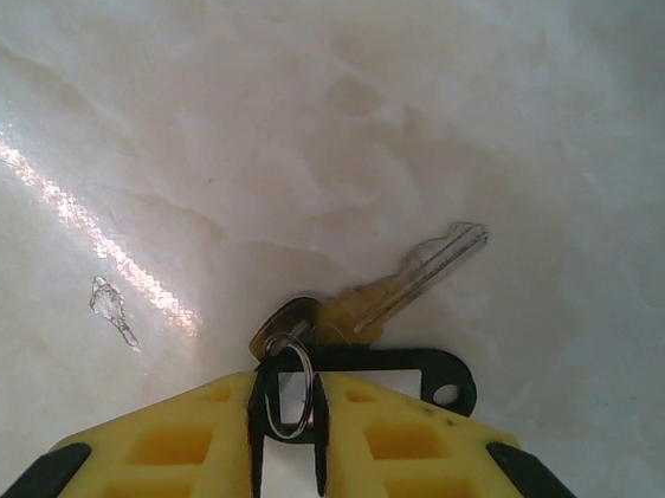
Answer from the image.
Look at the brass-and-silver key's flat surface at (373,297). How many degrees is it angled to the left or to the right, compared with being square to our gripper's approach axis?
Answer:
4° left
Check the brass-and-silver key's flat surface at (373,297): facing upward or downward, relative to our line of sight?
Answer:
down
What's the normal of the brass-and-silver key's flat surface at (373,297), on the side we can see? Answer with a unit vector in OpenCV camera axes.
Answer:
[0.03, 0.29, -0.96]
